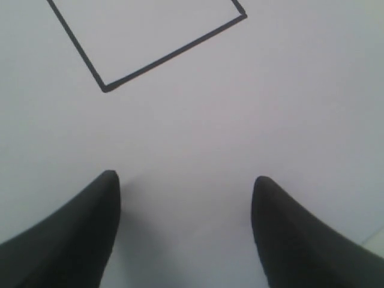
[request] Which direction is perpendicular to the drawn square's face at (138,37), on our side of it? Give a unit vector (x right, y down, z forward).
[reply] [0.05, -0.23, -0.97]
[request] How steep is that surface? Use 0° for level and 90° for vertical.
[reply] 0°
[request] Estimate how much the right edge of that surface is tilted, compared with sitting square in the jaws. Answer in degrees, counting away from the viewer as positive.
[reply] 1
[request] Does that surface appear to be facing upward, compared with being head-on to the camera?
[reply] yes
